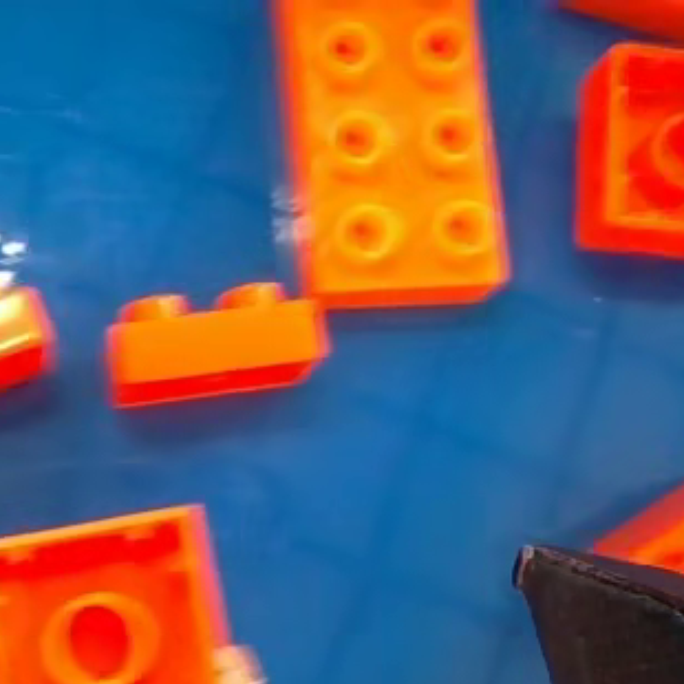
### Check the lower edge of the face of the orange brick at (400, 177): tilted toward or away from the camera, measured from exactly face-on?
toward

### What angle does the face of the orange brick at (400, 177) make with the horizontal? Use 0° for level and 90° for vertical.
6 degrees

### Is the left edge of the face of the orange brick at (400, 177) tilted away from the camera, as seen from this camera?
no

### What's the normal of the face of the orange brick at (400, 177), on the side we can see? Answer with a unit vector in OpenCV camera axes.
x=0.28, y=-0.27, z=-0.92

